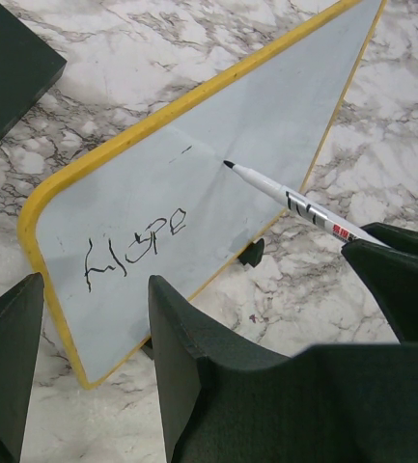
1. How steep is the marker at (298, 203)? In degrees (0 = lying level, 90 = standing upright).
32 deg.
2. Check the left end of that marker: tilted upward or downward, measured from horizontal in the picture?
Up.
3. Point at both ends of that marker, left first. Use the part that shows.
(224, 161) and (383, 251)
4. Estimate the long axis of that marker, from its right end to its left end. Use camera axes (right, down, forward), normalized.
x=-0.80, y=-0.55, z=0.24
